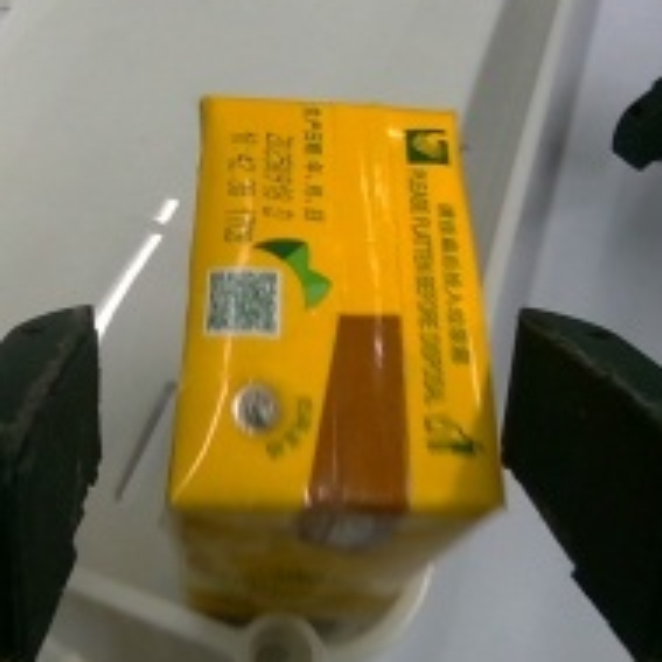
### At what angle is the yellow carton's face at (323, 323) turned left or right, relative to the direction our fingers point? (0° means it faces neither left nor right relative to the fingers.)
3° right

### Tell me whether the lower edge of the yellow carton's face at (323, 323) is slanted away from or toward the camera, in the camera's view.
toward the camera

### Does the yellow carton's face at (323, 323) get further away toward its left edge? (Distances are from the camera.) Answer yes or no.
no

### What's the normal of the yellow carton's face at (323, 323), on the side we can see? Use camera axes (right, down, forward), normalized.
(0.15, -0.43, -0.89)

